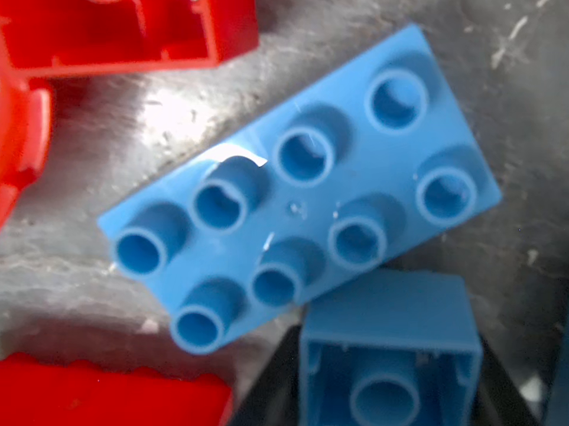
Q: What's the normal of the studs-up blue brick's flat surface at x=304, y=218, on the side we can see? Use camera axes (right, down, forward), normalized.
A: x=-0.24, y=0.43, z=-0.87
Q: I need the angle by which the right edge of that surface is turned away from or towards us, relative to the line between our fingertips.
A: 1 degree towards.
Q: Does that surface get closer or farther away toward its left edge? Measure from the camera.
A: Farther away.
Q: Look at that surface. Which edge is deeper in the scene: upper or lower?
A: Lower.
